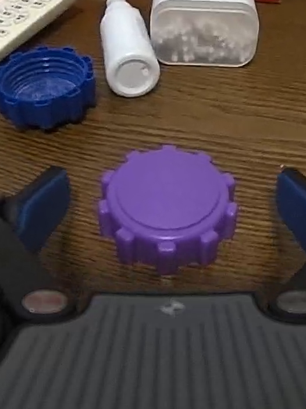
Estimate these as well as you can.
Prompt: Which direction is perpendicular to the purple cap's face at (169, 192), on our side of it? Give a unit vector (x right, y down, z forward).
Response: (0.01, -0.62, -0.79)

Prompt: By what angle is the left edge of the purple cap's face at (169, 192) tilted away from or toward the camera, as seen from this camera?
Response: 3° toward the camera

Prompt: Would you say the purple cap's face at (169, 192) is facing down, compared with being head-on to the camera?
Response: no

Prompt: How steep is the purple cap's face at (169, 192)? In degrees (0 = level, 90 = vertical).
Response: 2°

